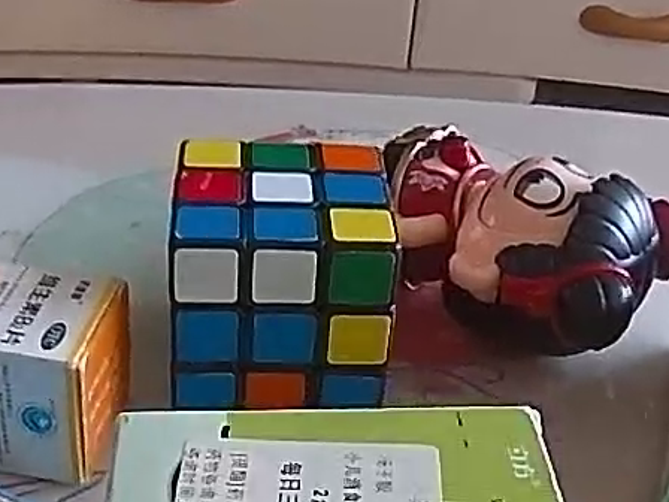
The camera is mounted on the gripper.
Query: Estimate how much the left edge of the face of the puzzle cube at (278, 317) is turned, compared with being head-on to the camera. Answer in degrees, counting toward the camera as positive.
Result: 4
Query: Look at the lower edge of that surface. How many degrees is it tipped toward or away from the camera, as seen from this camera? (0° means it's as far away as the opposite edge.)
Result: 34° away
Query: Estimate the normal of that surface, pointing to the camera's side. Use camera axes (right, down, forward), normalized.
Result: (0.09, 0.51, -0.86)
